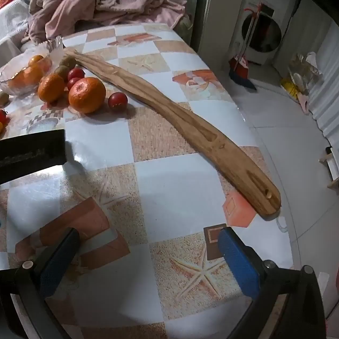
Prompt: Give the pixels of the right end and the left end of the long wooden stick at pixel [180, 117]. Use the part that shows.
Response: [276, 212] and [63, 50]

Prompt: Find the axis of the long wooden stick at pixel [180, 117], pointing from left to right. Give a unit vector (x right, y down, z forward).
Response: [0.70, 0.67, -0.23]

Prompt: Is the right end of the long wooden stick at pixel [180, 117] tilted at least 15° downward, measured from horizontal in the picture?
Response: yes

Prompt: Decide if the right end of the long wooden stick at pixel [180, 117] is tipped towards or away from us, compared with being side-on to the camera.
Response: towards

